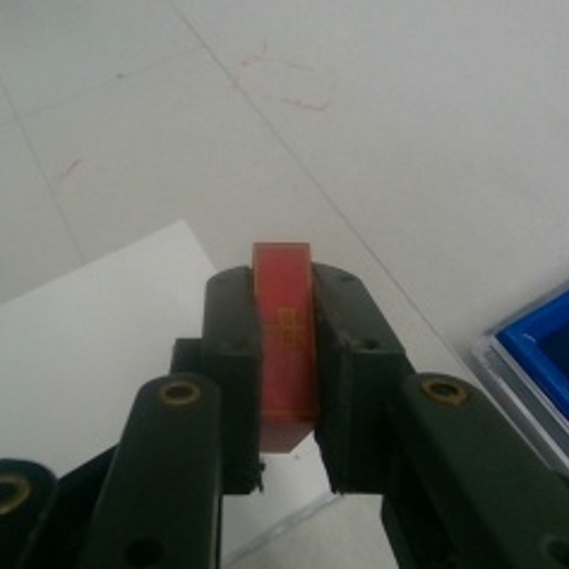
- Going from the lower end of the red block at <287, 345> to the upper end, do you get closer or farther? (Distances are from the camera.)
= farther
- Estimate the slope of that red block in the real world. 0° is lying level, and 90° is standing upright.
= 1 deg
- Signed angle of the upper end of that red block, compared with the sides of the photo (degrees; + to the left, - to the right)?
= 3
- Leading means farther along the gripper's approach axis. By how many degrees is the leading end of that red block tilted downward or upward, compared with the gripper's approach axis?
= 44 deg upward
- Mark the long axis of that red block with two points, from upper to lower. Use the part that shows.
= <282, 242> and <292, 452>
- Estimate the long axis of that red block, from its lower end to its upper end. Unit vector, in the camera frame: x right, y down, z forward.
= [-0.04, -0.88, 0.46]
